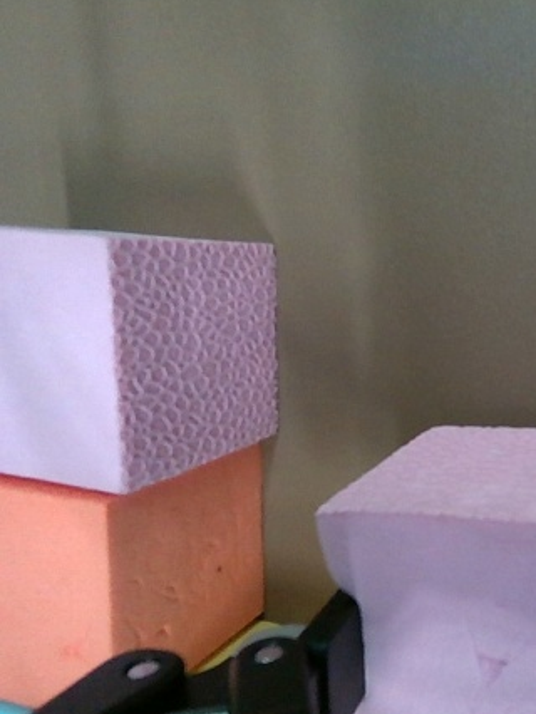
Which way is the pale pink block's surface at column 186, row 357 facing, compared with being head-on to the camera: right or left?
right
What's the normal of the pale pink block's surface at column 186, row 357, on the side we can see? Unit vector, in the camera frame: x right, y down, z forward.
x=0.81, y=0.08, z=-0.59
